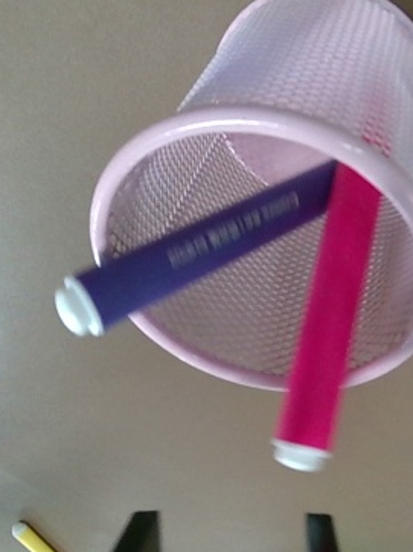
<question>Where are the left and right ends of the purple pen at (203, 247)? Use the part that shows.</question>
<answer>(60, 318) and (343, 178)</answer>
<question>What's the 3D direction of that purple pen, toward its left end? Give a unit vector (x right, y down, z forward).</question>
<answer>x=-0.82, y=0.43, z=-0.38</answer>
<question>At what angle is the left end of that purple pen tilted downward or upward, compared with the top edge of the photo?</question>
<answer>26 degrees downward</answer>
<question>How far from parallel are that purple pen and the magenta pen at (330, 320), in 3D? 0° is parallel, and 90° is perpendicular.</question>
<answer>48 degrees</answer>
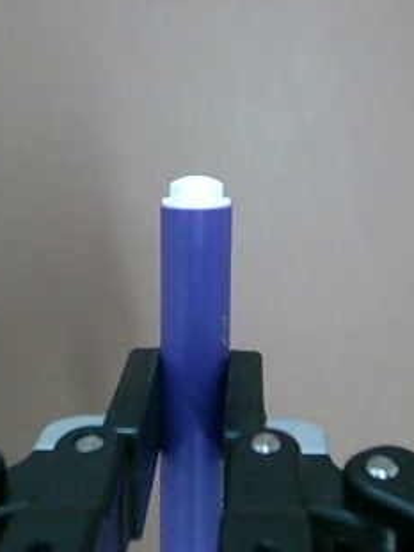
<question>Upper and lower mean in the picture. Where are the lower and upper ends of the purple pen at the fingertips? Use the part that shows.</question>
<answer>(189, 551) and (197, 176)</answer>
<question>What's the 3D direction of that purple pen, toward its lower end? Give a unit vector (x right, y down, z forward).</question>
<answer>x=-0.02, y=0.97, z=0.25</answer>
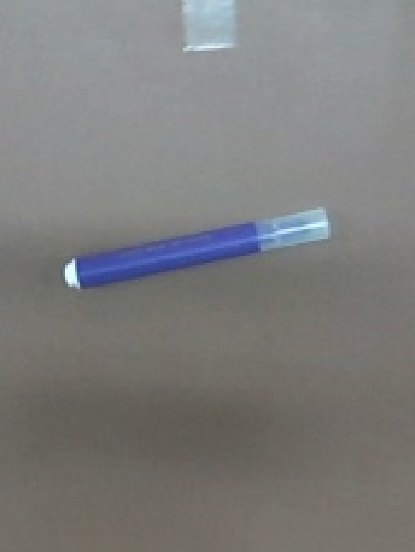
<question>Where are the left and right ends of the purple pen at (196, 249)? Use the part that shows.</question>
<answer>(64, 277) and (329, 221)</answer>
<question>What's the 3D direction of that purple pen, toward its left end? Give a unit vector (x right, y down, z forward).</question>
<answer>x=-0.98, y=0.20, z=0.00</answer>
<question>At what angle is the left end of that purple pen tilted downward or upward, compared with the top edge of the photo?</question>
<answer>12 degrees downward</answer>
